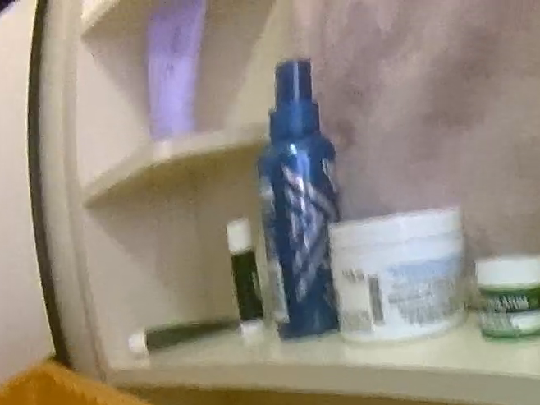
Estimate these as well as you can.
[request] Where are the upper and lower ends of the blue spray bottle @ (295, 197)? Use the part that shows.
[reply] (297, 58) and (306, 338)
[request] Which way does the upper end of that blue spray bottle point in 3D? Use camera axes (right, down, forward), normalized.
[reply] (-0.11, -0.99, 0.12)
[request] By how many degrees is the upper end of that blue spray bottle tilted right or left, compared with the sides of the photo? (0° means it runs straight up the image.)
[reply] 2° left.
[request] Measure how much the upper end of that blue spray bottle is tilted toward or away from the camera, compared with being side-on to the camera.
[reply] 8° away from the camera.
